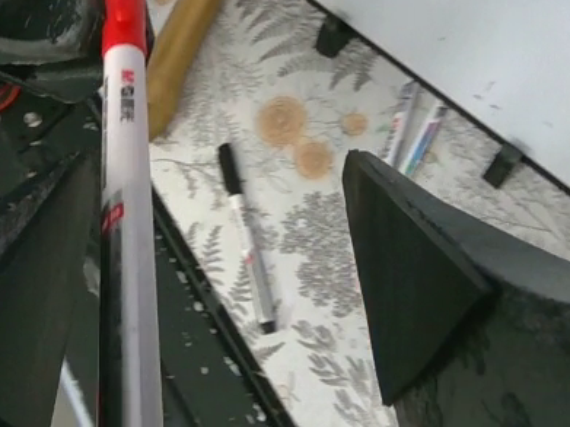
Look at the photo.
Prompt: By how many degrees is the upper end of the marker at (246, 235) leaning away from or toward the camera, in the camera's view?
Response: Away by 13°.

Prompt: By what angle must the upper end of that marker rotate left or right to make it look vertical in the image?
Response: Turn it right by 14°.

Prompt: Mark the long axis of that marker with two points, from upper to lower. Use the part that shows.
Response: (222, 144) and (271, 332)

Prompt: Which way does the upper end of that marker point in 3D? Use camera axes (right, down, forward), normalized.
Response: [-0.27, -0.94, 0.23]

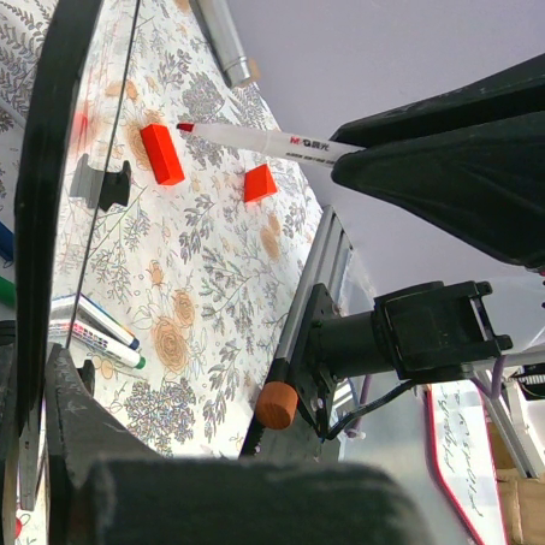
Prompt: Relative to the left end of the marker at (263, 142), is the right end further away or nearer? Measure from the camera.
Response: Further away.

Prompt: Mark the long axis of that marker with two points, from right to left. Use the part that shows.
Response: (358, 160) and (177, 125)

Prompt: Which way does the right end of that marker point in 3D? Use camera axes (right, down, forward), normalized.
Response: [0.94, 0.24, 0.24]

